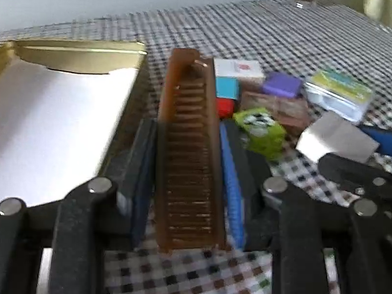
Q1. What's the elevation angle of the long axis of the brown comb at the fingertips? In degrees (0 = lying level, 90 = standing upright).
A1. 17 degrees.

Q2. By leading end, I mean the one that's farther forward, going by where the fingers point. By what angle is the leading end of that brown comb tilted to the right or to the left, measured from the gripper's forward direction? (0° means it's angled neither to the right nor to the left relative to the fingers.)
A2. 1 degree left.

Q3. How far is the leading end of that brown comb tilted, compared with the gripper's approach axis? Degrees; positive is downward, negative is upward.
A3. -29

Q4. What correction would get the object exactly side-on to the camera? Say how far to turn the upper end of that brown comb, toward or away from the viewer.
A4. Turn it 30 degrees toward the viewer.

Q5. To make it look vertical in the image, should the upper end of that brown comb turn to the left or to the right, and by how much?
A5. Turn it 1 degree right.

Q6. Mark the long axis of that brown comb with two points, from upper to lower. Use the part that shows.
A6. (186, 48) and (191, 253)

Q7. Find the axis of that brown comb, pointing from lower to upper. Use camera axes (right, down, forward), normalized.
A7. [-0.03, -0.89, 0.46]

